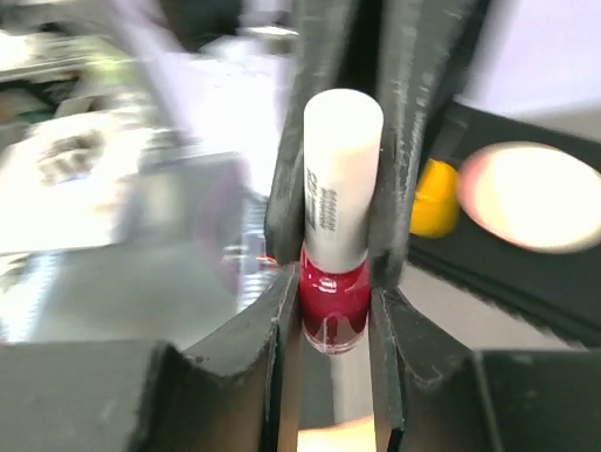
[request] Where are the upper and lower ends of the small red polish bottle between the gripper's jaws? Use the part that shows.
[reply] x=339, y=89 and x=334, y=354
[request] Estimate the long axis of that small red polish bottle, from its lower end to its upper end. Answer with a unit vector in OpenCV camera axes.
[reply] (-0.04, -0.71, -0.70)
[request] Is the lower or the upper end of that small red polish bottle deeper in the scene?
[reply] lower
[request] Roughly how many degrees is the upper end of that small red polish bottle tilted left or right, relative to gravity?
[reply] right by 11 degrees
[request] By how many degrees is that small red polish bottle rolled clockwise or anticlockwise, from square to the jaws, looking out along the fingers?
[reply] clockwise by 1 degree
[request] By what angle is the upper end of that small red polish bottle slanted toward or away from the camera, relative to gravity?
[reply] away by 3 degrees
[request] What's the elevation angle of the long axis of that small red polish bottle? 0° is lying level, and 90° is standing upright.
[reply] 78 degrees
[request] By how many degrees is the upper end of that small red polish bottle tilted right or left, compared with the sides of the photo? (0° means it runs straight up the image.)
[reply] right by 1 degree
